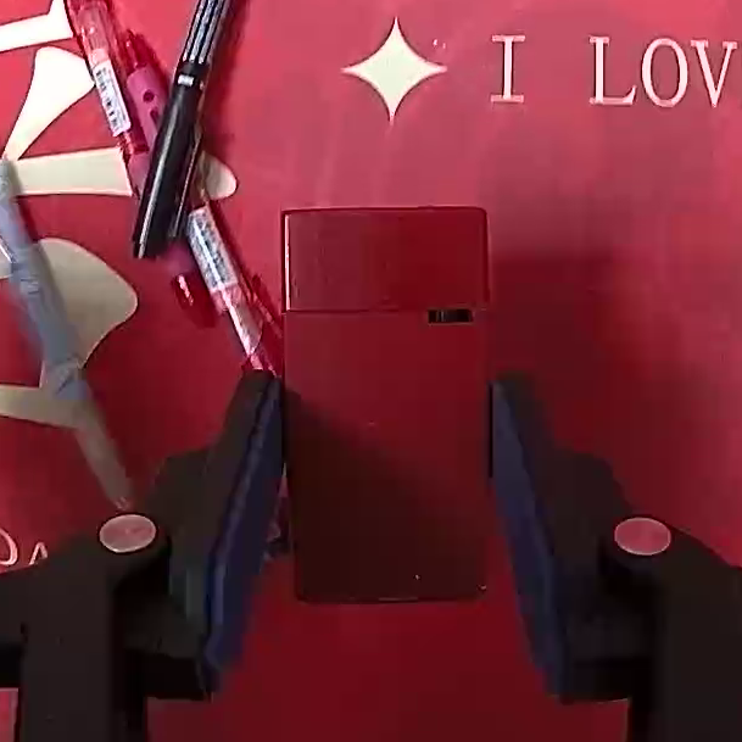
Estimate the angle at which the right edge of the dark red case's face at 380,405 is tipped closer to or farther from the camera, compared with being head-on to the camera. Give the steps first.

Normal (right, down, forward): [-0.03, 0.21, -0.98]
Result: 1 deg closer to the camera

